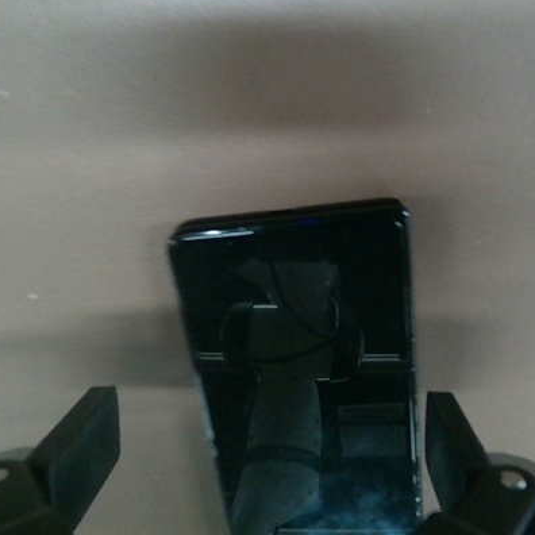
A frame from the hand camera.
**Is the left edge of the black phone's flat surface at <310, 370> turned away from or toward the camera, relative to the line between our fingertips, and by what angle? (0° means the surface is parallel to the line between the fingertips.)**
Away from the camera by 1 deg

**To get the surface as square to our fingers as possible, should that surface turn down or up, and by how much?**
Turn it up by 11 deg

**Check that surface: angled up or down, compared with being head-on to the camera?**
Down

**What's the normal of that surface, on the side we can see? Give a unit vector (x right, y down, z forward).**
[-0.08, 0.40, -0.91]

